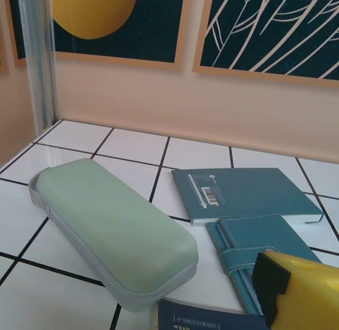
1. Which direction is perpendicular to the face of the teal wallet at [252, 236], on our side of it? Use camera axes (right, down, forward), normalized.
x=0.10, y=-0.88, z=-0.47
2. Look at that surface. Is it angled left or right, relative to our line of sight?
right
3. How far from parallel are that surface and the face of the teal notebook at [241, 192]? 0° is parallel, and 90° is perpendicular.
3 deg
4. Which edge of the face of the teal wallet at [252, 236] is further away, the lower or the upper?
upper
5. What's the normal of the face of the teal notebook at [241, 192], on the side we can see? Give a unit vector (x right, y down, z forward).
x=0.12, y=-0.85, z=-0.51
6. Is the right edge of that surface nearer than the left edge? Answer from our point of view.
nope
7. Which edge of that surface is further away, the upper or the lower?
upper
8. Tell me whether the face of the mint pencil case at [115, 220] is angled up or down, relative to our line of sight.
up
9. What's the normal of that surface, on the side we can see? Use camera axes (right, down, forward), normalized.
x=0.18, y=-0.85, z=-0.50
